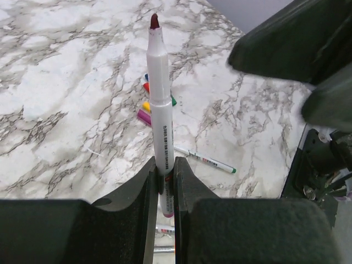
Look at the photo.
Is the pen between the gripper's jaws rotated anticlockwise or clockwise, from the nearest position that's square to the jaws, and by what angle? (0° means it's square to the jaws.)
1 degree anticlockwise
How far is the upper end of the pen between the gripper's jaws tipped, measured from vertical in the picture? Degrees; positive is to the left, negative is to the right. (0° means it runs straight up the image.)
4
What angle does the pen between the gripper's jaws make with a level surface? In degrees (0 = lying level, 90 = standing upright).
59 degrees
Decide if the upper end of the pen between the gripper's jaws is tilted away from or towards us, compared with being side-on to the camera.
Towards us
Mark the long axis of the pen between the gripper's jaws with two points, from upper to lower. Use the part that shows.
154,14 and 169,217
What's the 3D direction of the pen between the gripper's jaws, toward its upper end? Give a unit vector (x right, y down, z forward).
x=-0.02, y=-0.78, z=-0.63
